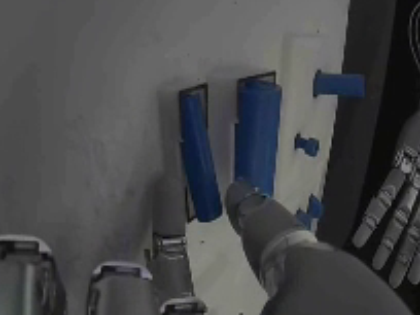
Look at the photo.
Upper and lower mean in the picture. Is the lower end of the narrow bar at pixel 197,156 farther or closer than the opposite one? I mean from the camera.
farther
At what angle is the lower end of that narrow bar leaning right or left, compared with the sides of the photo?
right by 9 degrees
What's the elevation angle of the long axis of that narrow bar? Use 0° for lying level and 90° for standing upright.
15 degrees
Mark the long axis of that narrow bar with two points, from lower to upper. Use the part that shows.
208,221 and 187,89
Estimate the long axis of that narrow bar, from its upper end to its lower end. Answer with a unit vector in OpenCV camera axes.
(0.17, 0.97, 0.15)
